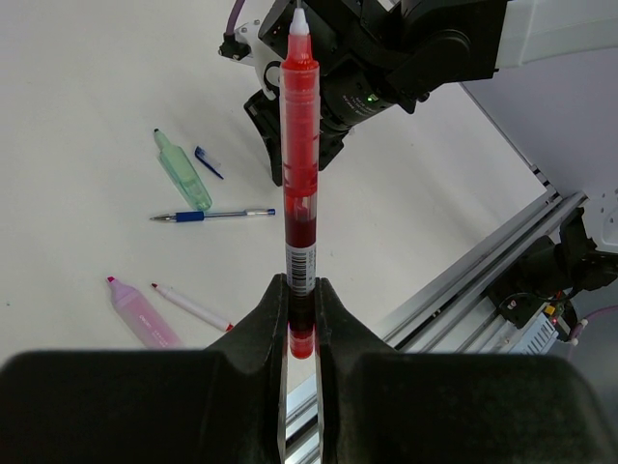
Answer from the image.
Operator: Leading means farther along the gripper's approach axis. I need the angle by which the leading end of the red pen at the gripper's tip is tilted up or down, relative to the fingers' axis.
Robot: up by 75 deg
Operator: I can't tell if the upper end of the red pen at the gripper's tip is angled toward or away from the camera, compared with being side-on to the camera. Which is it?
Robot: toward
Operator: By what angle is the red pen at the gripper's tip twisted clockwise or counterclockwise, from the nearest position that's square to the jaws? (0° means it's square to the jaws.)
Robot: 0 deg
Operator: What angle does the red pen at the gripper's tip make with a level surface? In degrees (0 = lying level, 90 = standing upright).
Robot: 55 deg
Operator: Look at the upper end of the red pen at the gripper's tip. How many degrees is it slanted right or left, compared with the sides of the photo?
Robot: left by 1 deg
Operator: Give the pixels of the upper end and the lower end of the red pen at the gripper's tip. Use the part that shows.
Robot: (298,8) and (302,358)
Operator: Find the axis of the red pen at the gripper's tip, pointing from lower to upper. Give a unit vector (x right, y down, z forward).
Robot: x=0.00, y=-0.83, z=-0.56
